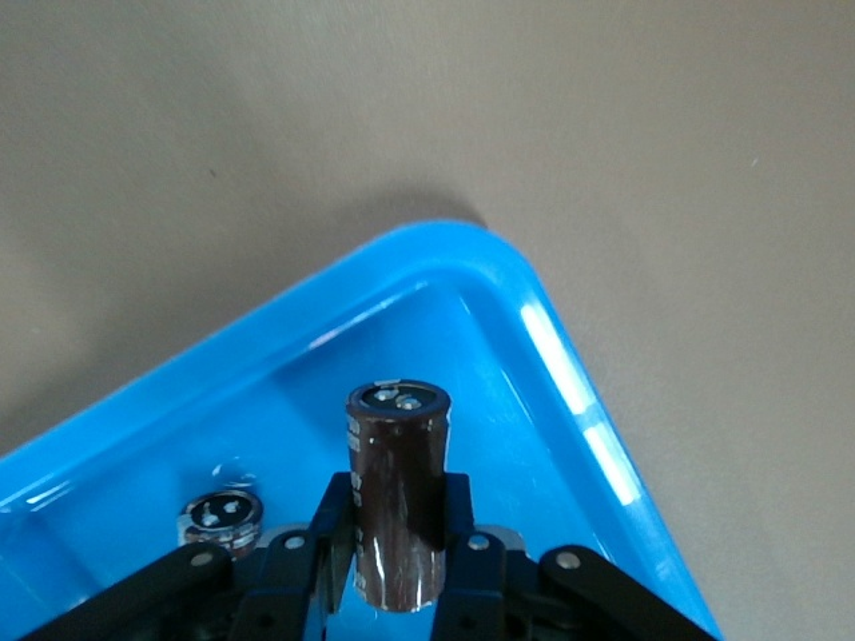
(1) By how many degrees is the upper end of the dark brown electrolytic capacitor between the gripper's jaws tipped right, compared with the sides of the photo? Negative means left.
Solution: 1
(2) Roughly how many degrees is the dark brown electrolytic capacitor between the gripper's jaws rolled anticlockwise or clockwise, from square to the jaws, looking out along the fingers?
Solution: clockwise by 2 deg
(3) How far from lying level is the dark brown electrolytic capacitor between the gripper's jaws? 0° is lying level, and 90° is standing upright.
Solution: 3 deg
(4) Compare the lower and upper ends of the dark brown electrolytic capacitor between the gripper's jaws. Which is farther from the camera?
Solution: the lower end
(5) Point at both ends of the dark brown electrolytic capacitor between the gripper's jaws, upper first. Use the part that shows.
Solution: (400, 381) and (397, 611)
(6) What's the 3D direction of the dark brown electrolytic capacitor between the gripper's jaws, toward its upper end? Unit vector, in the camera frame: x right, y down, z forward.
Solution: [0.02, -0.98, -0.18]
